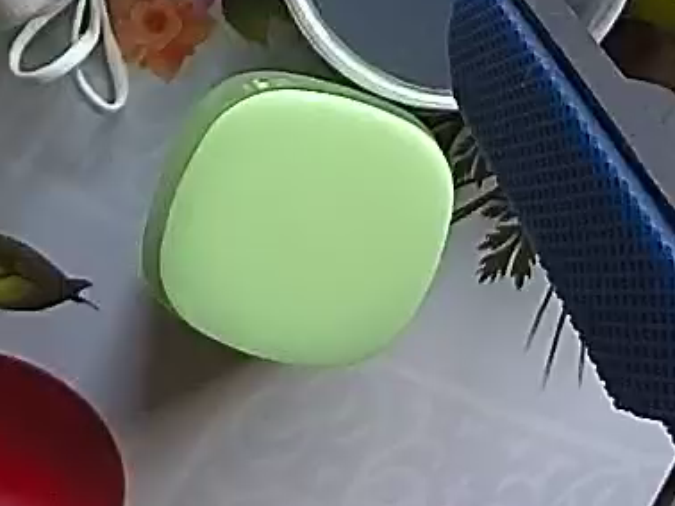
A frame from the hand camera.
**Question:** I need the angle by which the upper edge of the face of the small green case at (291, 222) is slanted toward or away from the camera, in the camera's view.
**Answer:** 6° toward

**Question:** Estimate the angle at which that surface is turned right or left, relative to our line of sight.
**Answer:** 5° right

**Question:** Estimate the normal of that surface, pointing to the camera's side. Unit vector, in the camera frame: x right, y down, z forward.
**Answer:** x=0.12, y=0.12, z=-0.98

